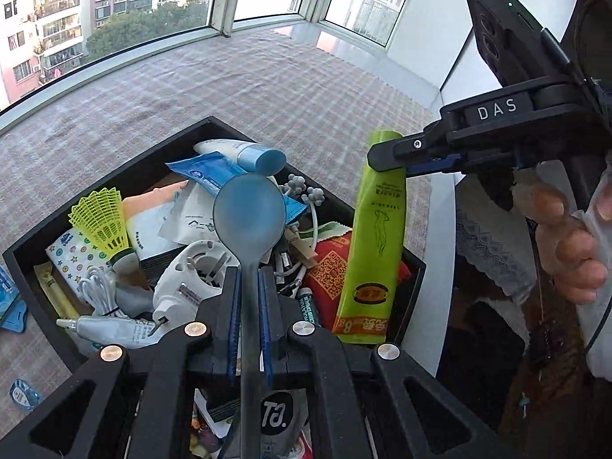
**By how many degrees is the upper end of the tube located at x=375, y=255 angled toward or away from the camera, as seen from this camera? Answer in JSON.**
{"direction": "toward", "degrees": 5}

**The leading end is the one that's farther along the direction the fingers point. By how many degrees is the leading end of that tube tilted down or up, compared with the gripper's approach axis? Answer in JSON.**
{"direction": "up", "degrees": 72}

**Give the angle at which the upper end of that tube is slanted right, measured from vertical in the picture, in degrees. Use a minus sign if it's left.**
10

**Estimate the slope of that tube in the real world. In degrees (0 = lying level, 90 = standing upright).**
37 degrees.

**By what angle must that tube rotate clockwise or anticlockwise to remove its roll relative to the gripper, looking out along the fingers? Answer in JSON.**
{"turn": "anticlockwise", "degrees": 9}

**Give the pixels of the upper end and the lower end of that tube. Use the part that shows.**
x=387, y=165 and x=354, y=343

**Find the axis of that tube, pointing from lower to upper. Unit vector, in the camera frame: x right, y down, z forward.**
x=0.16, y=-0.99, z=-0.02

